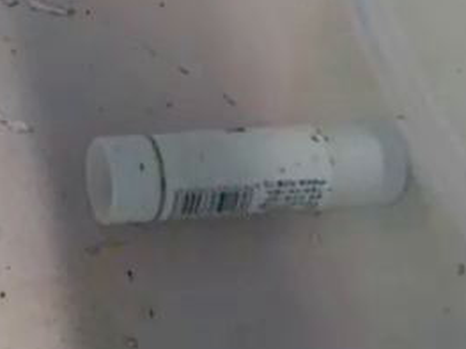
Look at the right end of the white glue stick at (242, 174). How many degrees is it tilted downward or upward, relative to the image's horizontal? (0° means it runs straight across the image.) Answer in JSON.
{"direction": "up", "degrees": 3}
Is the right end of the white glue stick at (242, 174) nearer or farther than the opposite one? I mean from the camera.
Farther.
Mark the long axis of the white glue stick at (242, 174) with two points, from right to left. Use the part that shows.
(410, 165) and (86, 182)
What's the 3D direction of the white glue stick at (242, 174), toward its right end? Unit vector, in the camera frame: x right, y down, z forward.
(0.90, -0.07, 0.43)
